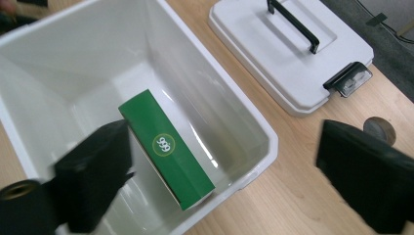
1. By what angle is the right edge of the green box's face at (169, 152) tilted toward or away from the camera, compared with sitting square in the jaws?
1° away
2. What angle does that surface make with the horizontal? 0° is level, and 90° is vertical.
2°
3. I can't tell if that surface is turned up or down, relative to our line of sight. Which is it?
up
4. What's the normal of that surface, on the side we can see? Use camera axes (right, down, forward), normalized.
(0.02, -0.32, -0.95)
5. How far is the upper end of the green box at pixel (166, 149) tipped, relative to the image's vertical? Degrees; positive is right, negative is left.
-32
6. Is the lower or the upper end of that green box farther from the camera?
upper
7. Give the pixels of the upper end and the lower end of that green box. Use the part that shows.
(133, 97) and (199, 201)
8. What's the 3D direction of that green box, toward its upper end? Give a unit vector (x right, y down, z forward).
(-0.57, -0.78, 0.25)
